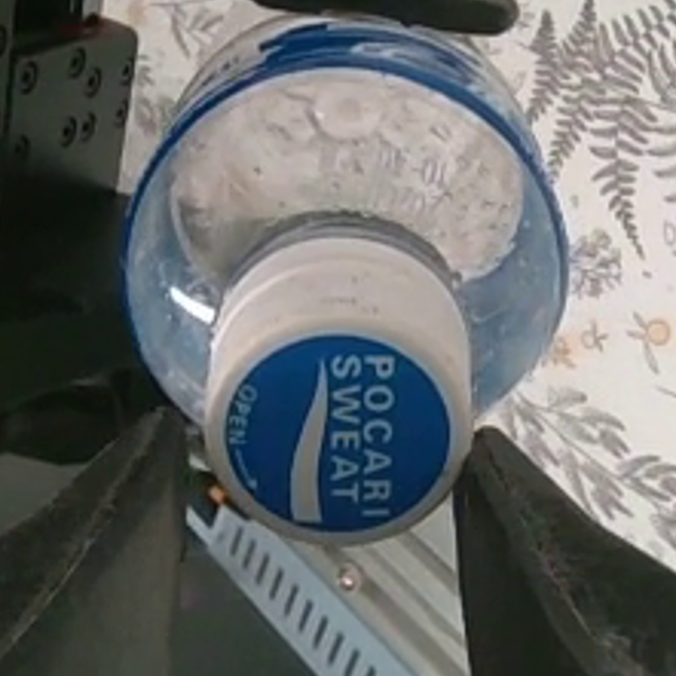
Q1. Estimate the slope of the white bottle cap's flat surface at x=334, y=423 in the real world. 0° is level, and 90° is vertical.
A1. 46°

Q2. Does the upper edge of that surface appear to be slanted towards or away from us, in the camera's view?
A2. towards us

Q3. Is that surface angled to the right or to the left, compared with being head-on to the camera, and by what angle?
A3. to the left by 4°

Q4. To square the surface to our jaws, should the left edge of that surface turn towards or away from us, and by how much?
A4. turn it towards us by 4°

